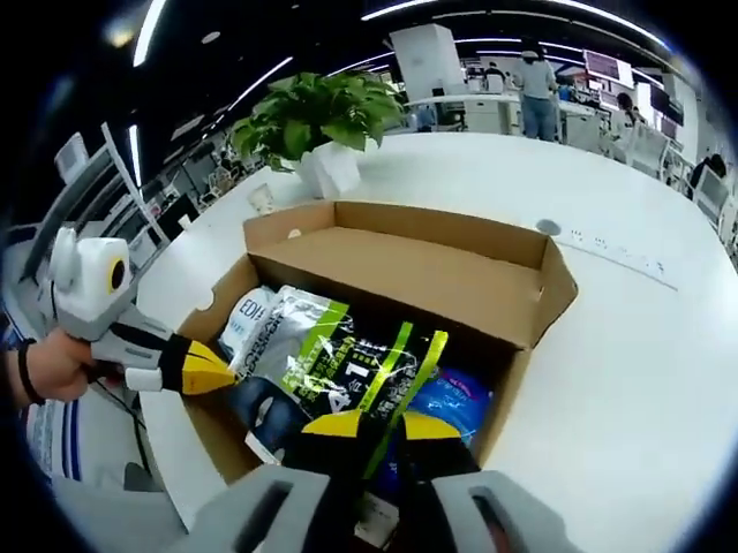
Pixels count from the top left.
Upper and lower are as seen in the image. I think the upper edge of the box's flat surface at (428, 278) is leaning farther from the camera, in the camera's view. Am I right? yes
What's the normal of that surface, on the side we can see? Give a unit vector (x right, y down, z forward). (0.00, -0.93, -0.38)
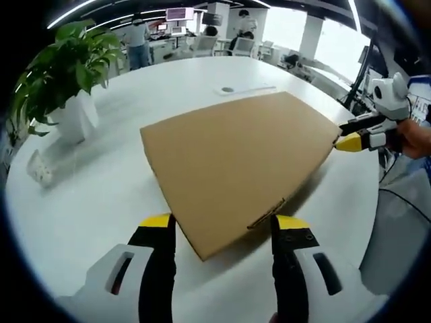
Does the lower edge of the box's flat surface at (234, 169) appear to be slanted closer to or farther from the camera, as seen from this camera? closer
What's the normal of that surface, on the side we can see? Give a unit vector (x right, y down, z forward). (0.07, -0.59, -0.80)
